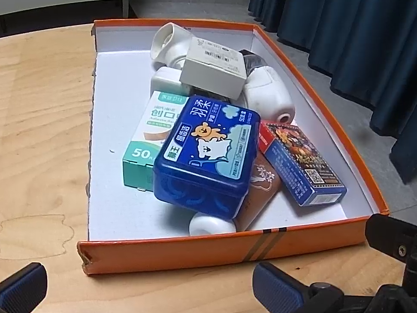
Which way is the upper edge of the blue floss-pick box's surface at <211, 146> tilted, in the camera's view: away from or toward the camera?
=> Away.
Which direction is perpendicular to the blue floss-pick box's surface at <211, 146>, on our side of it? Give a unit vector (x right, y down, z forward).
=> x=0.17, y=-0.73, z=-0.66
